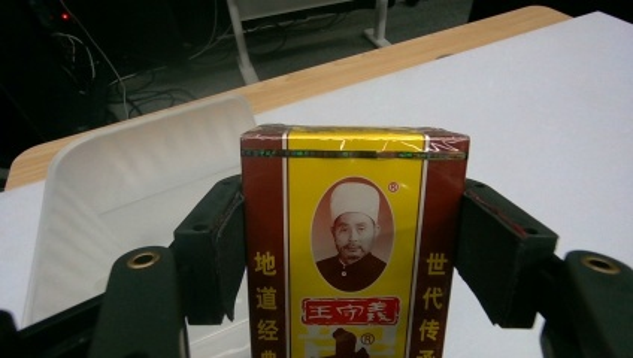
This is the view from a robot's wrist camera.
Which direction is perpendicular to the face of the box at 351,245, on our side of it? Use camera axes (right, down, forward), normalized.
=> (-0.01, 0.19, -0.98)
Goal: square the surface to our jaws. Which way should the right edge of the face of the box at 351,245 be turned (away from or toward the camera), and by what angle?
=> 0 degrees
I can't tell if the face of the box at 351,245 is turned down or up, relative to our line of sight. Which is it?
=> down
